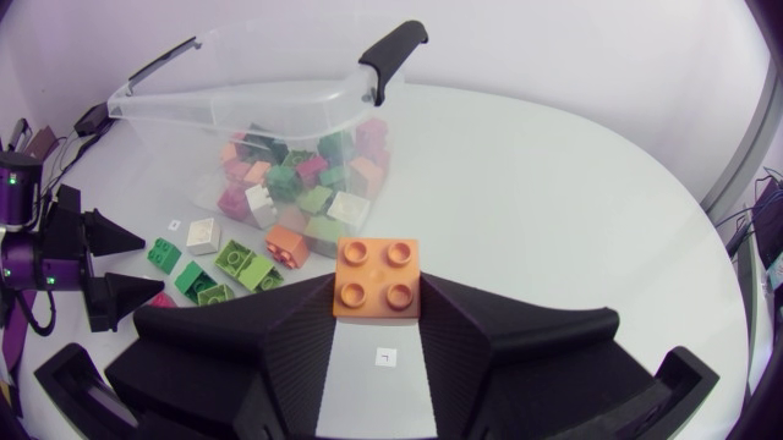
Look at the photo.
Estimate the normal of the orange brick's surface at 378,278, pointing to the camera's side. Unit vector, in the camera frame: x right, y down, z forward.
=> x=-0.01, y=-0.33, z=-0.94
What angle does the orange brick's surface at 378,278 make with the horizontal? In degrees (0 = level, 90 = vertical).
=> 17 deg.
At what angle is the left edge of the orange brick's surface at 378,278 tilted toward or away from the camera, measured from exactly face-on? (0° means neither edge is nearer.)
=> 3 deg away.
